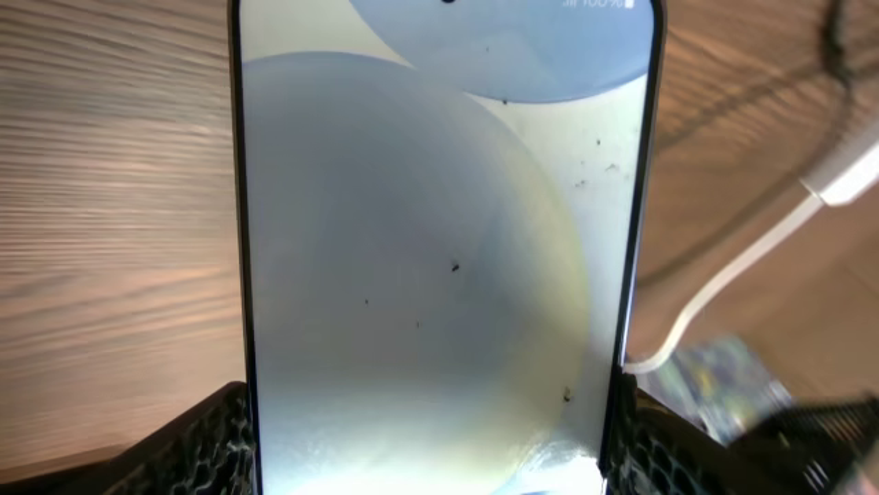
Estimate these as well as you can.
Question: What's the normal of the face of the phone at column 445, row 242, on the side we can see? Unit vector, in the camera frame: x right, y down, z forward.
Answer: [0.03, 0.25, -0.97]

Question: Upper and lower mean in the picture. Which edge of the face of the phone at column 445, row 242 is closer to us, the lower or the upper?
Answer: The upper edge.

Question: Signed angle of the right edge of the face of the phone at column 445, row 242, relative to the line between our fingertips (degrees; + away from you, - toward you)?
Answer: 2

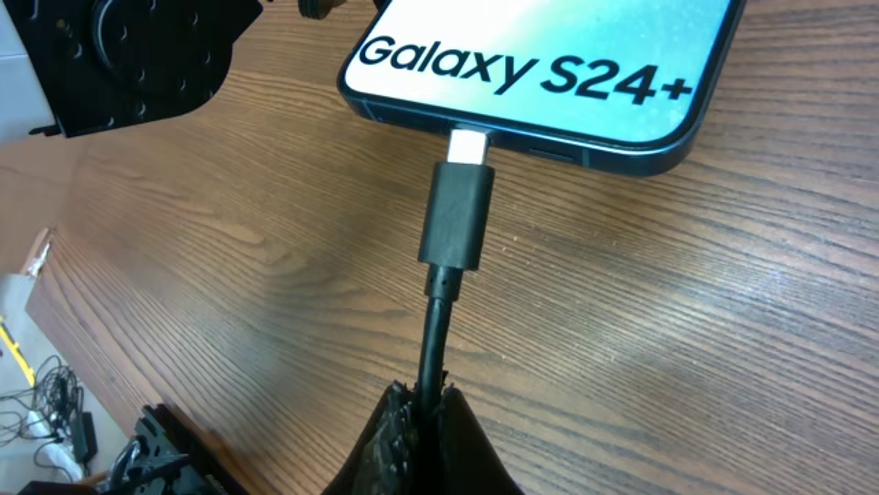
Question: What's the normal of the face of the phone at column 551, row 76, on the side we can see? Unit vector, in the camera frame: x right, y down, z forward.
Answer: [-0.31, -0.39, -0.87]

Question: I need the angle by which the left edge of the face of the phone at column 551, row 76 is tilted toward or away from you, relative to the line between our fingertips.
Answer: 18° away from me.

